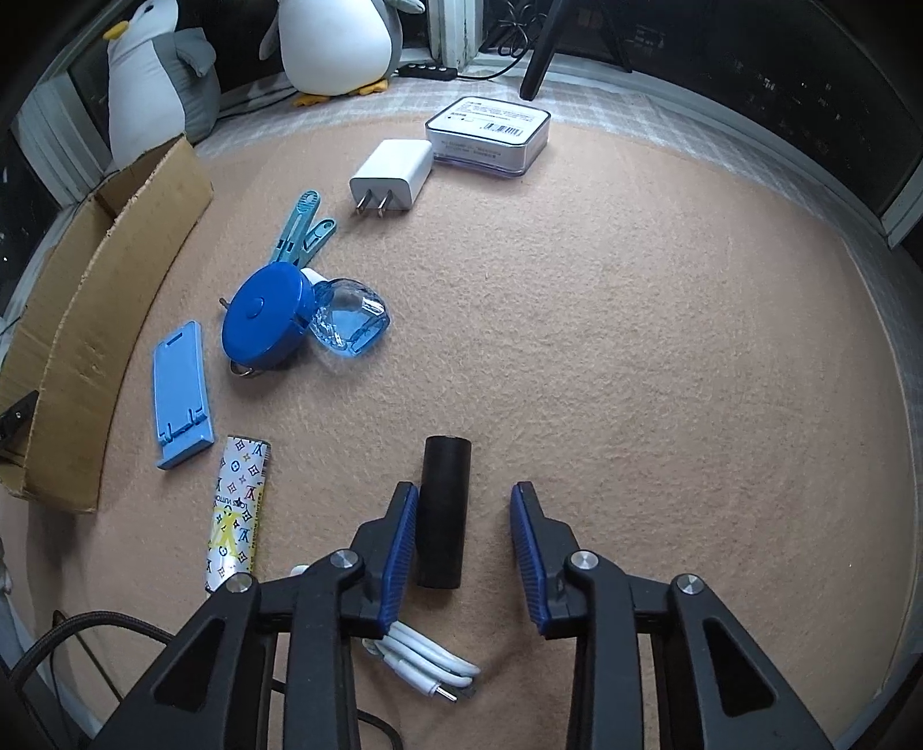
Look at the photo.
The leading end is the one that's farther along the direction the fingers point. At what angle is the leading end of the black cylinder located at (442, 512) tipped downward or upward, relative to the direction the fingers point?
upward by 61°
